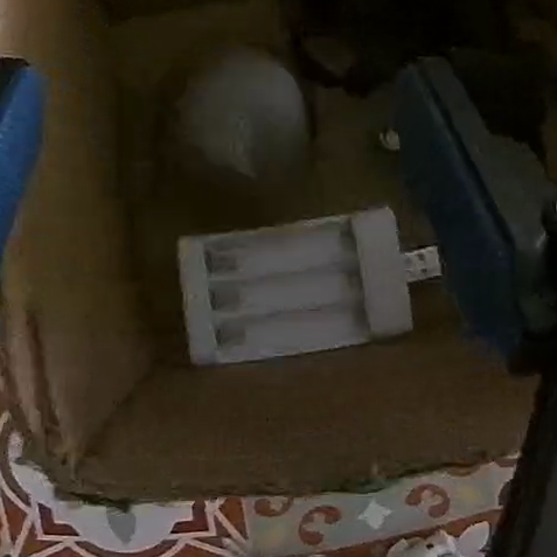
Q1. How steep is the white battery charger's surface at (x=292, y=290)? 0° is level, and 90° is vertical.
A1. 4°.

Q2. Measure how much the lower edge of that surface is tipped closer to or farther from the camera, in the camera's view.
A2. 6° farther.

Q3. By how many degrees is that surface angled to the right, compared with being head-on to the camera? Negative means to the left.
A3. 4

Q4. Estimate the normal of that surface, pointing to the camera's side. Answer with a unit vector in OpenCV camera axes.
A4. [0.05, 0.08, -1.00]

